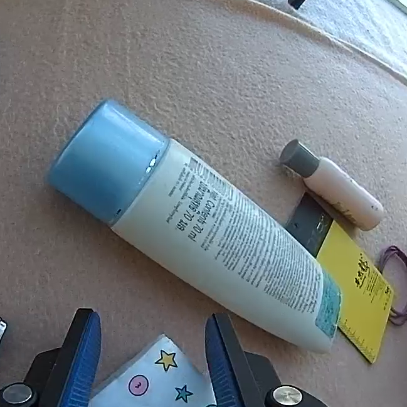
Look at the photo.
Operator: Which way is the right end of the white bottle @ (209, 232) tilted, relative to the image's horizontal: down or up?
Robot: Down.
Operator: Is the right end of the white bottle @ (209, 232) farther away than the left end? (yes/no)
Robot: Yes.
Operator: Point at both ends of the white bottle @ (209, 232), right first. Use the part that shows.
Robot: (338, 337) and (77, 129)
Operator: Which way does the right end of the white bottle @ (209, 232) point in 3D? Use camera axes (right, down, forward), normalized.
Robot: [0.75, 0.61, 0.28]
